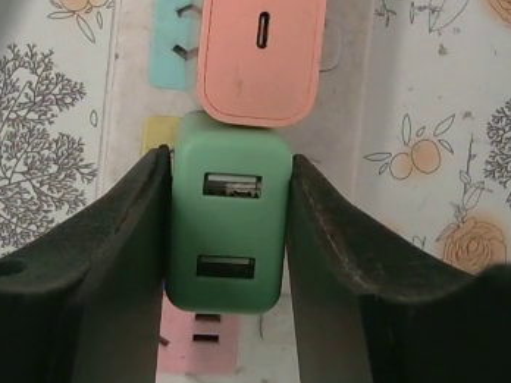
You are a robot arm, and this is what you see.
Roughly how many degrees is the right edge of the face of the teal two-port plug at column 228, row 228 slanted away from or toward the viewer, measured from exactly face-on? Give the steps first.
Normal (right, down, forward): (0.15, 0.19, -0.97)
Result: Away from the viewer by 6°

